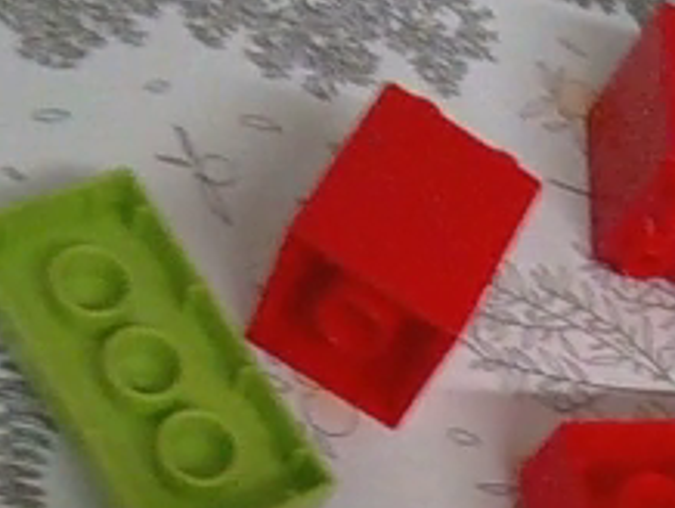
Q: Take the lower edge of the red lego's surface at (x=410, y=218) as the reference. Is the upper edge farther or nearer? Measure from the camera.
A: farther
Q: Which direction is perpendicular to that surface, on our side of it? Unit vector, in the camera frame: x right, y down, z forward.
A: (0.31, -0.57, -0.76)
